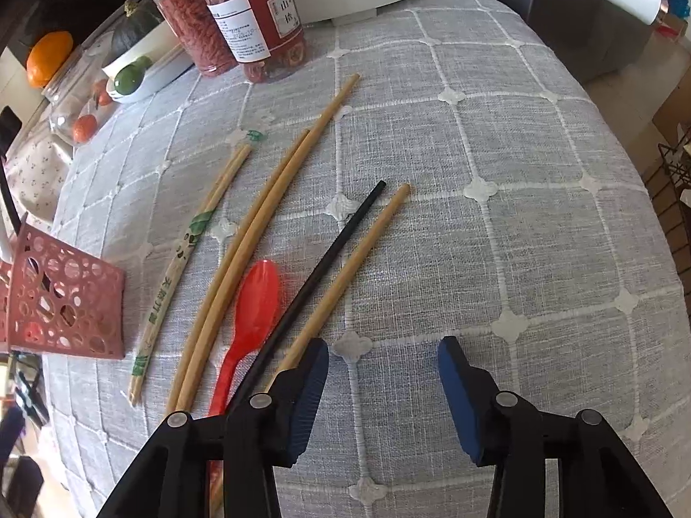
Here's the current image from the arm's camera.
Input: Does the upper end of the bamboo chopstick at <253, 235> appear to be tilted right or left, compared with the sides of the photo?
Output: right
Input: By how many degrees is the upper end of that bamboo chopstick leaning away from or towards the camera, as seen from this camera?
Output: away from the camera by 10°
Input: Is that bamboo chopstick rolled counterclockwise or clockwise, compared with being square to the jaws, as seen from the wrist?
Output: clockwise
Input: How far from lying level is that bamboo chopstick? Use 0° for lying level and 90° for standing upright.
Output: 1°
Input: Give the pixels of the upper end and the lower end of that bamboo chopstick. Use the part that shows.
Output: <358, 74> and <182, 412>
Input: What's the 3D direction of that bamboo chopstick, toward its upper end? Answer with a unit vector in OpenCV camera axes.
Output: (0.42, -0.89, 0.19)
